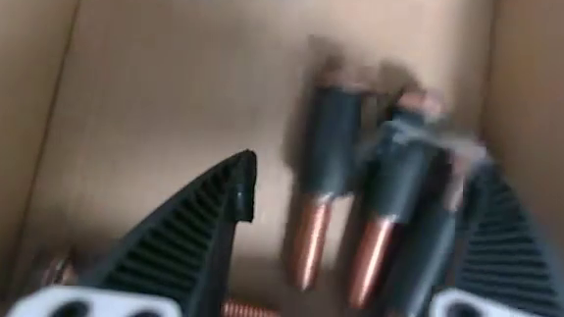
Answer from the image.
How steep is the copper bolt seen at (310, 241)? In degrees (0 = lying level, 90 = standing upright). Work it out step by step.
Ends: upper (319, 195); lower (300, 290)
Axis, lower to upper (right, down, forward): x=0.21, y=-0.98, z=-0.06
Up: x=0.10, y=0.04, z=-0.99
Result: 3 deg.
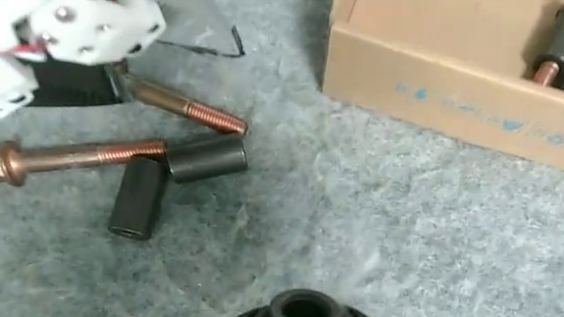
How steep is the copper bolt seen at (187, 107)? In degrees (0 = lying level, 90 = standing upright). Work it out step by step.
Ends: right (246, 131); left (122, 82)
Axis, left to right (right, down, forward): x=0.93, y=0.35, z=-0.12
Up: x=-0.01, y=-0.40, z=-0.92
Result: 2 deg.
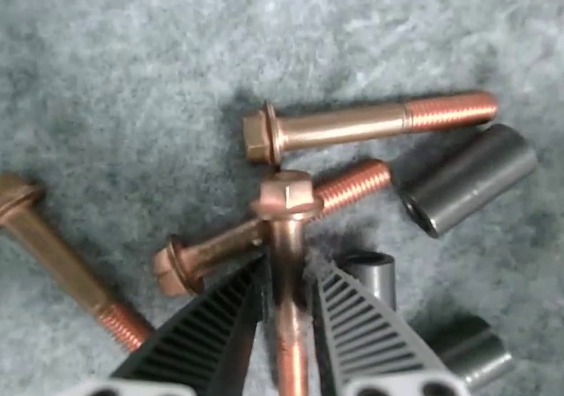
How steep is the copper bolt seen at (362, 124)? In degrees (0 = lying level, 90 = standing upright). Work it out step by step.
Ends: left (244, 142); right (497, 103)
Axis, right to left (right, down, forward): x=-0.98, y=0.17, z=-0.11
Up: x=0.05, y=0.04, z=-1.00
Result: 4 deg.
